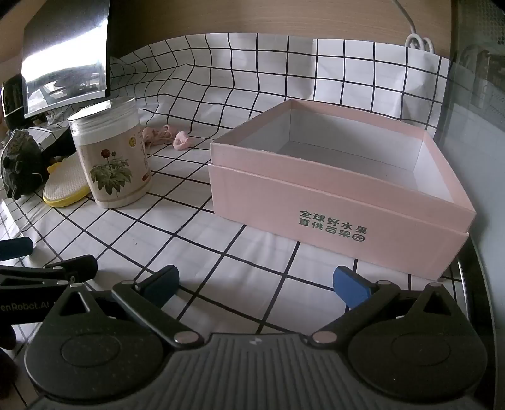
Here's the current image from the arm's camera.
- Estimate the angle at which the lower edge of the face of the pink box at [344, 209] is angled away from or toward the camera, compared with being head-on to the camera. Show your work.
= Normal (right, down, forward): [-0.43, 0.49, -0.76]
Result: away from the camera by 30 degrees
